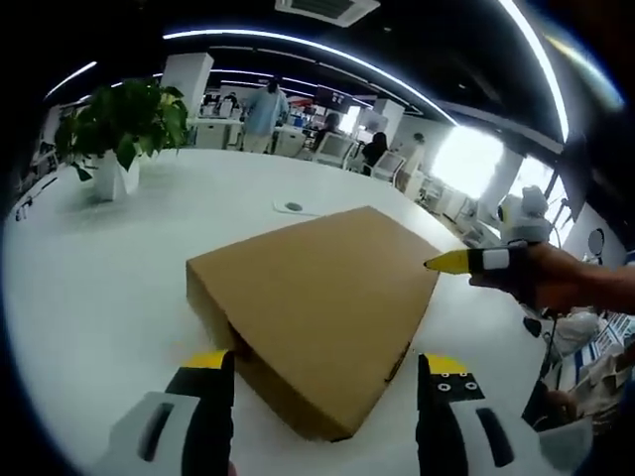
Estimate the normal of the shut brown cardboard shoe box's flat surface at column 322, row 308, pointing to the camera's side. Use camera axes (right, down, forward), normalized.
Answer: x=0.29, y=-0.81, z=-0.51
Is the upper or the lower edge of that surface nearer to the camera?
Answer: lower
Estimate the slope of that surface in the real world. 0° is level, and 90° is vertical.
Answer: 1 deg
